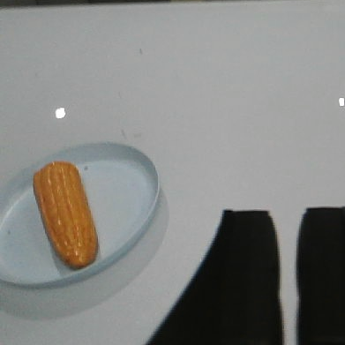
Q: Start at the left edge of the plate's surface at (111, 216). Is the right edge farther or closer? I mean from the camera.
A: Closer.
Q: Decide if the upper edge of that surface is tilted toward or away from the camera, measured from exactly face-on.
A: Away from the camera.
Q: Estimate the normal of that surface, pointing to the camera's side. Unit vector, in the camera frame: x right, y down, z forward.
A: [-0.23, -0.69, -0.68]
